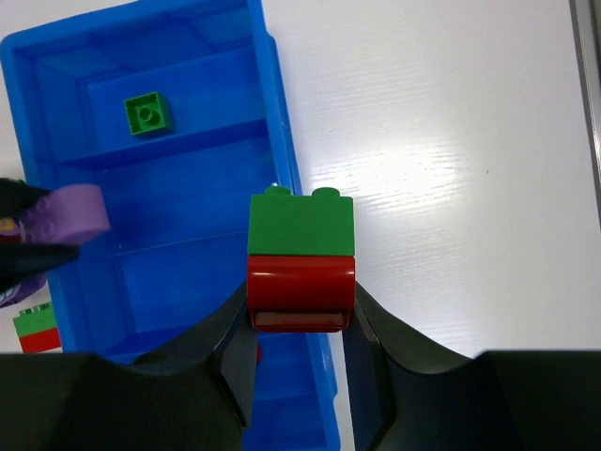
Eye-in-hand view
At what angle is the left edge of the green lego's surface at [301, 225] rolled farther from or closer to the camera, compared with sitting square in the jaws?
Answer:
closer to the camera by 2 deg
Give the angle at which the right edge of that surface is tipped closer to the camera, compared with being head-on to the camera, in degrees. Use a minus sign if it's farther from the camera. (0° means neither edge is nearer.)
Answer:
-2
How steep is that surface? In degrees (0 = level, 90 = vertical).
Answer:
22 deg
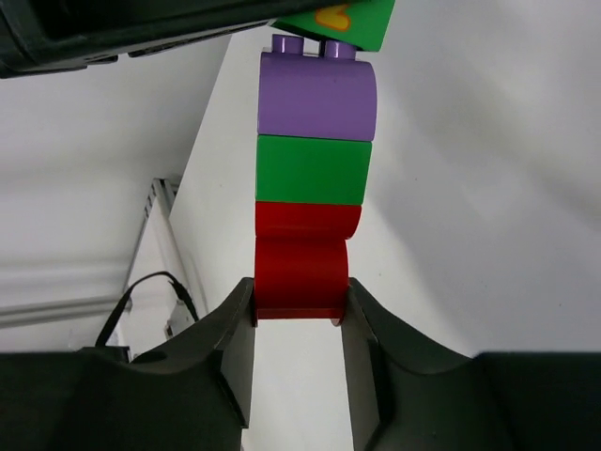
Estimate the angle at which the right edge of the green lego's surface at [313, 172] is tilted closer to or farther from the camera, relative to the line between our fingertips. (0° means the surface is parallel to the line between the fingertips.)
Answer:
farther from the camera by 4 deg
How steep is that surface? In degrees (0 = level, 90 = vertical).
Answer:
61 deg
